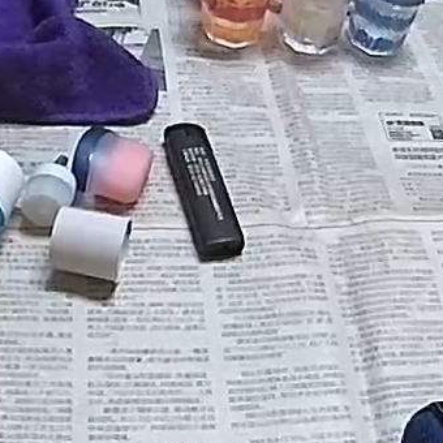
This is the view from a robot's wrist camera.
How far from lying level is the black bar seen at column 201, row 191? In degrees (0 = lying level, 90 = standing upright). 2°.
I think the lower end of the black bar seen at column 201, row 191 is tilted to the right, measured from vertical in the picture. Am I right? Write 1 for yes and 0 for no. 1
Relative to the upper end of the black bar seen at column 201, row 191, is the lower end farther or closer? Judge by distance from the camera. Closer.
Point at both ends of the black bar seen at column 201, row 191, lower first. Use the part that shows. column 224, row 260 and column 178, row 122
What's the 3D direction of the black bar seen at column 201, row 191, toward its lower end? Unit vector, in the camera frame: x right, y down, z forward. [0.27, 0.78, -0.57]
